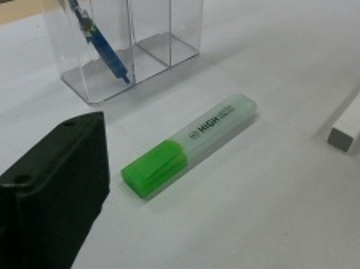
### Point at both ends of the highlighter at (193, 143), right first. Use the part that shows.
(253, 101) and (129, 188)

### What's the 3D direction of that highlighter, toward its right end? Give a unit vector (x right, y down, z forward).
[0.74, -0.48, 0.47]

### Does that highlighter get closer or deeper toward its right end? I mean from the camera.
deeper

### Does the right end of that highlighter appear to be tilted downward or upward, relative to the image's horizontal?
up

